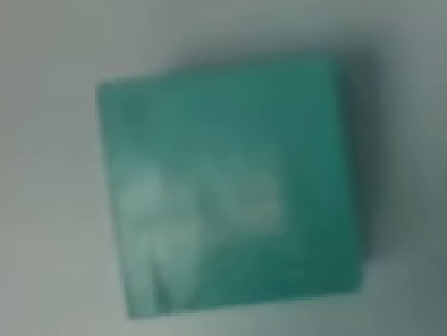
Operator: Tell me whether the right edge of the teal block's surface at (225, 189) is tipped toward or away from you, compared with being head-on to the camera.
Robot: Toward.
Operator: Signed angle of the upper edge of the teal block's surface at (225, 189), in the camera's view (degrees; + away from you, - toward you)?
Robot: 3
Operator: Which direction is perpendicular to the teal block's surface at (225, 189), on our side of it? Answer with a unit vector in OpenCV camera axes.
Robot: x=-0.25, y=-0.06, z=-0.97
